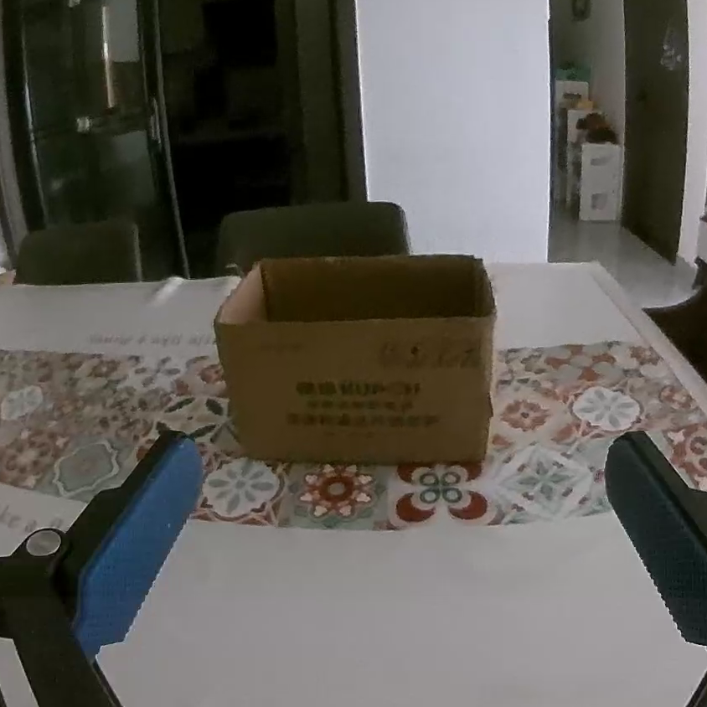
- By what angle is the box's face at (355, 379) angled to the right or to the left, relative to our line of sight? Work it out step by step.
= Normal (right, down, forward): x=-0.13, y=0.52, z=-0.85
Result: 9 deg to the left.
